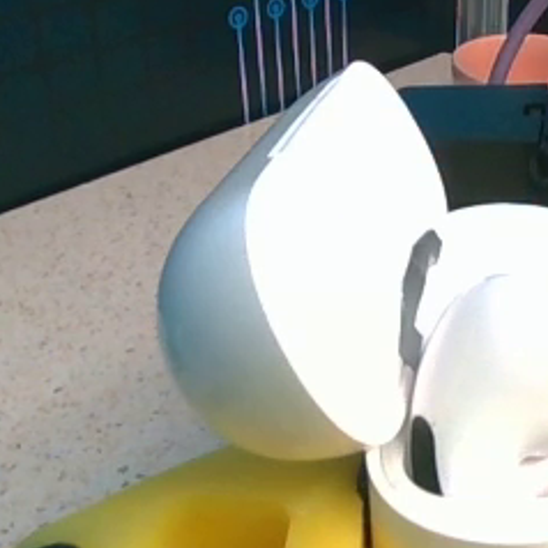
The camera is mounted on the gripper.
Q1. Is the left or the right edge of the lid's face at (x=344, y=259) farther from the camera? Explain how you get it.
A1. Normal (right, down, forward): [0.81, -0.37, -0.46]
Result: The right edge.

